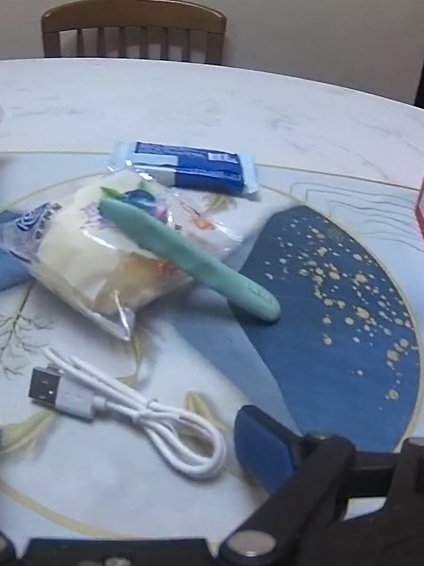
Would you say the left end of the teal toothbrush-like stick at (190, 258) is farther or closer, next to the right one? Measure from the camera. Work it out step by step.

Ends: left (99, 202); right (279, 317)
Axis, right to left (right, down, forward): (-0.77, -0.49, -0.42)
Result: closer

